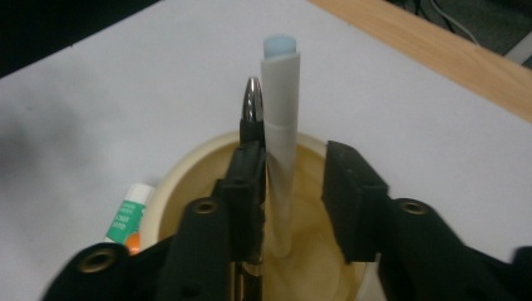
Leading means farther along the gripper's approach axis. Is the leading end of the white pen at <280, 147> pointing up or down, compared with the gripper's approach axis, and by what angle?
64° down
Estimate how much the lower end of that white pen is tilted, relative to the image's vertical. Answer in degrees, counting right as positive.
1
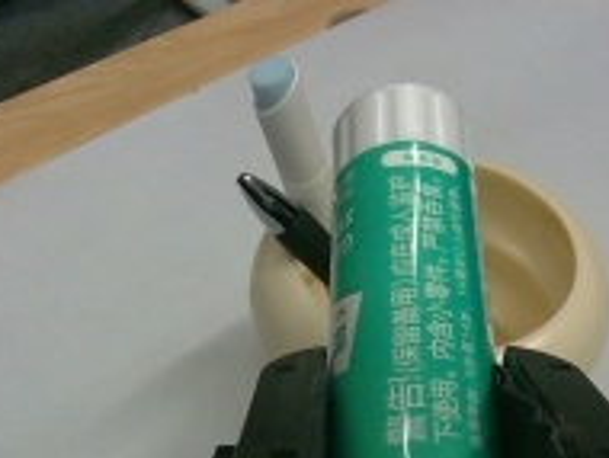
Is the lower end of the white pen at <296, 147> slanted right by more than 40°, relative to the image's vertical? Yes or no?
no
